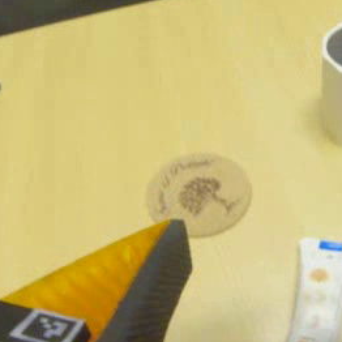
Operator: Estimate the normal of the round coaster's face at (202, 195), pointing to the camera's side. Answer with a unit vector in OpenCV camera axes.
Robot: [-0.23, -0.53, -0.82]
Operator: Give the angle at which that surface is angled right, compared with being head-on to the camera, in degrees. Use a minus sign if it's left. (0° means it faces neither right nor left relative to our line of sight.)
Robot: -12
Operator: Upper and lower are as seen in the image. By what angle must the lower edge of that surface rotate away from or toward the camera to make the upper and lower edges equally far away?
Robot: turn it away from the camera by 29 deg
